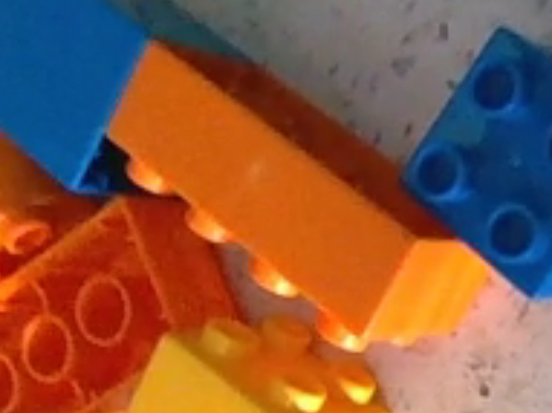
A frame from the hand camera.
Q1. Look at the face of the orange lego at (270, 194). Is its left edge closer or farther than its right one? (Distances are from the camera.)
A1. Farther.

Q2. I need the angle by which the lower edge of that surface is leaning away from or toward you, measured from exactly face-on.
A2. 4 degrees toward.

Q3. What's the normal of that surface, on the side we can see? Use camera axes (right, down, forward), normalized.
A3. x=-0.60, y=-0.04, z=-0.80

